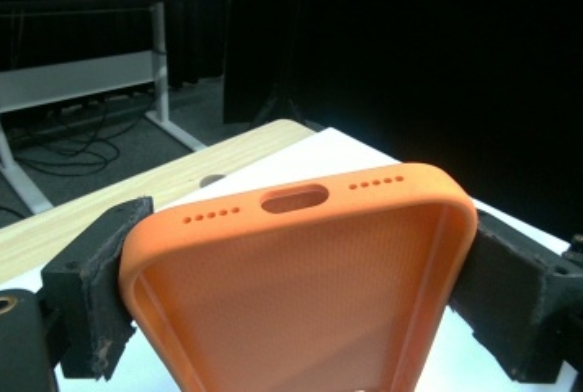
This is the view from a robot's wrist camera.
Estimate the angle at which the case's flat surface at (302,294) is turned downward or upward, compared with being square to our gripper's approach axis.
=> Down by 19 degrees
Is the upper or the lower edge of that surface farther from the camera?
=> Lower
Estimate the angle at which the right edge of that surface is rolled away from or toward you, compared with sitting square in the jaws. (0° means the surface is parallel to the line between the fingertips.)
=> Away by 7 degrees
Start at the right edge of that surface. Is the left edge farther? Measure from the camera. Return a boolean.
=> False
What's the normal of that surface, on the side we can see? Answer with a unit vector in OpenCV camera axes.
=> [0.19, 0.60, -0.78]
